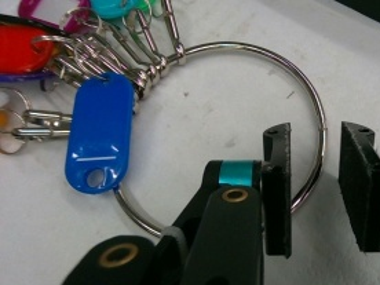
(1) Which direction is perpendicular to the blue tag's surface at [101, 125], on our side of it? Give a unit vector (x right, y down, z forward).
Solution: (-0.24, -0.38, -0.89)
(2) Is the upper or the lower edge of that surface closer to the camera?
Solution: Lower
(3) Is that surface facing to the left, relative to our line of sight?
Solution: Yes
